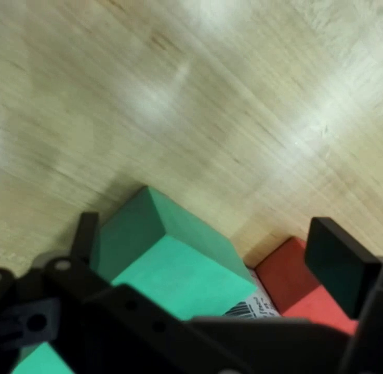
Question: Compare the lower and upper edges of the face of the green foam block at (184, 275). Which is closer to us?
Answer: upper

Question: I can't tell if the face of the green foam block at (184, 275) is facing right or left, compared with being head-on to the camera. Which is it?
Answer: right

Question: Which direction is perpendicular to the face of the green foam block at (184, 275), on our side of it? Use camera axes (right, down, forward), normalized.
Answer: [0.32, 0.59, -0.74]

